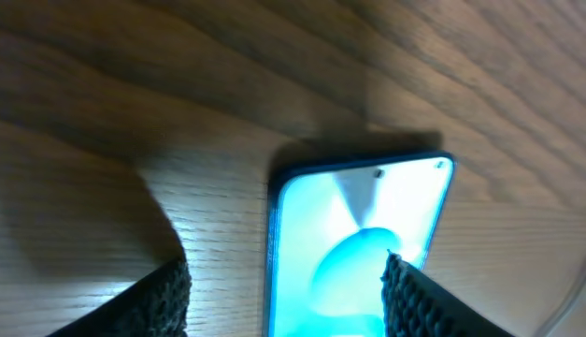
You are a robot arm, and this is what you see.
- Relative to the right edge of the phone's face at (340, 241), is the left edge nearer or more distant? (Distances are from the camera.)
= Nearer
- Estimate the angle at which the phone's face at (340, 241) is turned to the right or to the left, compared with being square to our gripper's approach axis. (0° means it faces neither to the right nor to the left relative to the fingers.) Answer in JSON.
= {"direction": "right", "degrees": 22}
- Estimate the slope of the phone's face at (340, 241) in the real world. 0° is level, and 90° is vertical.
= 3°
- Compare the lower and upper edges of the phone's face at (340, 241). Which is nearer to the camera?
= Upper
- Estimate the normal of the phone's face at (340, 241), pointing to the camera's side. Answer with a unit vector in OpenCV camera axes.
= [0.38, 0.41, -0.83]
